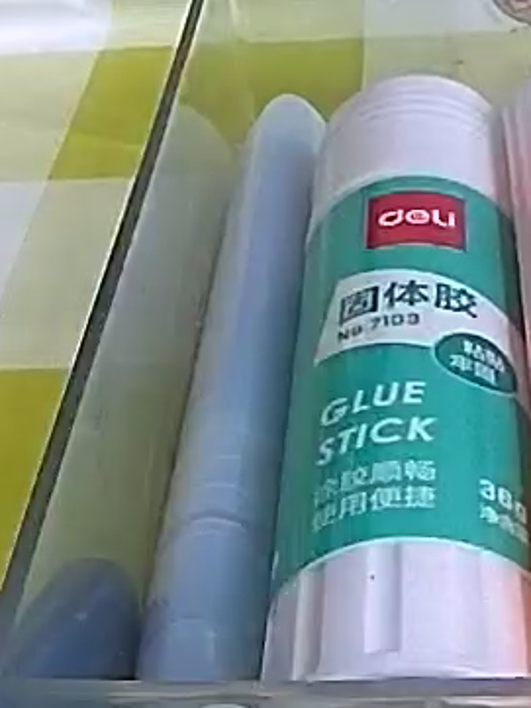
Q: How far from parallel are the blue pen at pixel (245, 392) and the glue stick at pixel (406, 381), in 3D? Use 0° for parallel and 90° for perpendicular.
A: 1°.
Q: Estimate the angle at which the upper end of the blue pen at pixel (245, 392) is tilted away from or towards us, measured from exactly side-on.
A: 54° away.
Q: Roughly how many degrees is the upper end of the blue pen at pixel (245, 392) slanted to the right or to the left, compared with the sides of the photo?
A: 10° right.
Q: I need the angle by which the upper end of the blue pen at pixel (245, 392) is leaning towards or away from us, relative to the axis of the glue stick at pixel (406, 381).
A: 1° away.
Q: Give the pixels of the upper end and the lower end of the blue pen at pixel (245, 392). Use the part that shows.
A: (298, 97) and (197, 688)
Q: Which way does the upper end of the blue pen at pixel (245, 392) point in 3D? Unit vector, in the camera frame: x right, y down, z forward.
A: (0.10, -0.60, 0.80)
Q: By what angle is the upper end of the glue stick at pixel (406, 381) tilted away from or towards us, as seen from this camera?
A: 54° away.
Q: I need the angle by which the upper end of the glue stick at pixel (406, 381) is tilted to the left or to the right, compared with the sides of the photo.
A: 1° right.
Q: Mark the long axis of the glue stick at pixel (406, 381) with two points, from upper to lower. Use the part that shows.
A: (411, 78) and (403, 683)
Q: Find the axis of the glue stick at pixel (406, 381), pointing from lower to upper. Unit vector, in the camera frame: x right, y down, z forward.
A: (0.09, -0.61, 0.79)
